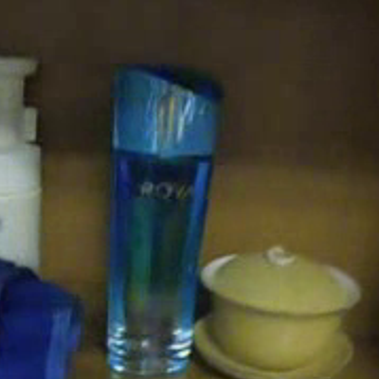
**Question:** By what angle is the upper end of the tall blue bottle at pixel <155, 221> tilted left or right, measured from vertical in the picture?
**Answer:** Right by 3°

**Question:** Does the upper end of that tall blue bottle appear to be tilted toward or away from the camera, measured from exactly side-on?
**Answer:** Toward the camera

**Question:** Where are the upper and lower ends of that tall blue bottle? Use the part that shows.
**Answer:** <165, 68> and <150, 374>

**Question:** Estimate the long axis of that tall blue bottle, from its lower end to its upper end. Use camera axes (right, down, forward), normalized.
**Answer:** [0.06, -0.96, -0.28]

